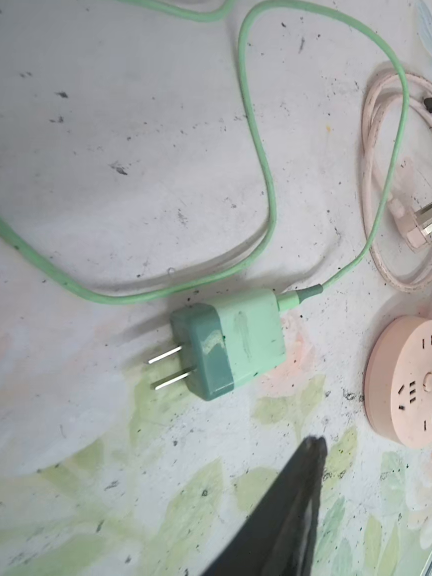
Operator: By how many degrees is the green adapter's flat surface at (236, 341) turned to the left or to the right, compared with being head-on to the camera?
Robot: Right by 26°.
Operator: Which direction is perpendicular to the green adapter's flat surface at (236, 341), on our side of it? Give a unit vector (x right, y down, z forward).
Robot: (0.39, 0.05, -0.92)
